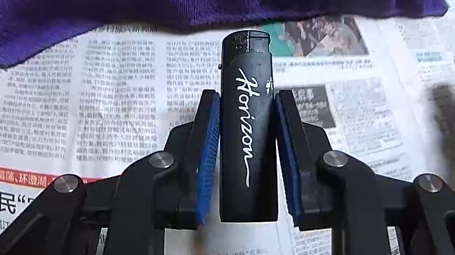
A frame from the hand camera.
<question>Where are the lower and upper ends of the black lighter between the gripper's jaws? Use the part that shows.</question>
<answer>x=248, y=222 and x=248, y=29</answer>
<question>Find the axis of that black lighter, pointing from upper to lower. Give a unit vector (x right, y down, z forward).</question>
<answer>(-0.03, 0.98, -0.19)</answer>
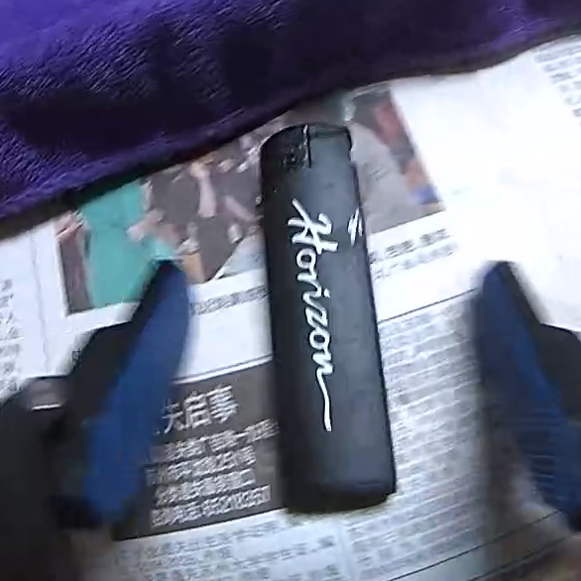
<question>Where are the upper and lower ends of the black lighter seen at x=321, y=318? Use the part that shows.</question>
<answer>x=302, y=124 and x=341, y=510</answer>
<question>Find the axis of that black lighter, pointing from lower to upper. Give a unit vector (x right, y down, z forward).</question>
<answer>(-0.07, -0.95, 0.31)</answer>
